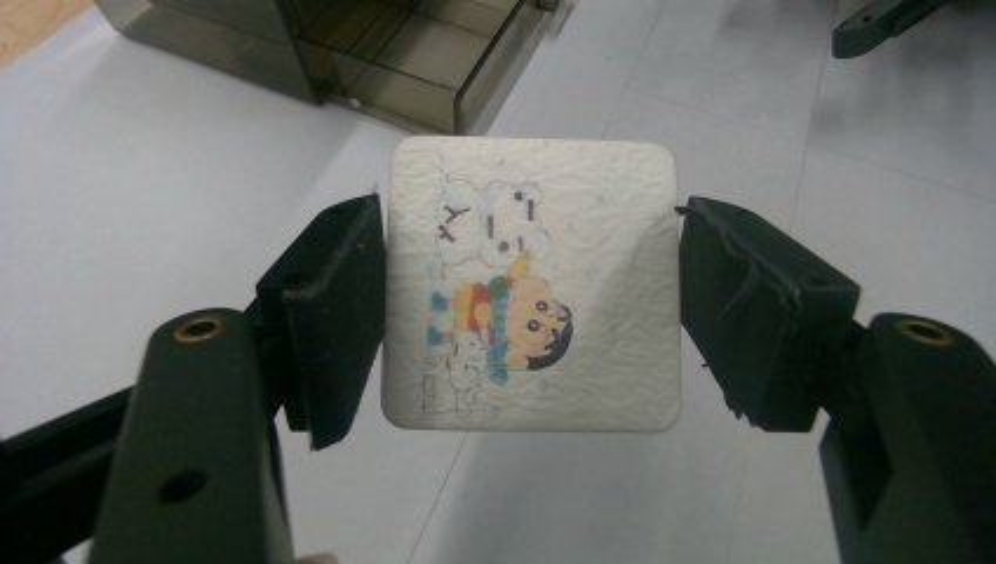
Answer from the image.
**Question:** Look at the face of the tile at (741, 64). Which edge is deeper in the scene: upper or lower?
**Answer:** upper

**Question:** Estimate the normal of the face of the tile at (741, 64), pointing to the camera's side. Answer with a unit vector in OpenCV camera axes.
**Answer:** [0.02, -0.48, -0.88]

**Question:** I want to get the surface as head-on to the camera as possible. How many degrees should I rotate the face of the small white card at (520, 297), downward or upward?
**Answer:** turn it 5° down

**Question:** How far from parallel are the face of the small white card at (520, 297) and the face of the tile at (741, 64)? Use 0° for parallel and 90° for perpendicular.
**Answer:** 22°

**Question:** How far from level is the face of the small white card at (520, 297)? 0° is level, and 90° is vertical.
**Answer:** 22°

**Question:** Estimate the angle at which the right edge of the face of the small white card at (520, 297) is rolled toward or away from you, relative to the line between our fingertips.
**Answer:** 1° away

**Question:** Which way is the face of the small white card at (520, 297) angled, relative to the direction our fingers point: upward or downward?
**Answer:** up

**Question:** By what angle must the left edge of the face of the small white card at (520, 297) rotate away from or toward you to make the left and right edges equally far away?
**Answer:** turn it 3° away from me

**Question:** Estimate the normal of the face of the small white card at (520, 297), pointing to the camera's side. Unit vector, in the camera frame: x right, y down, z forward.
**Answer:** [0.01, -0.12, -0.99]

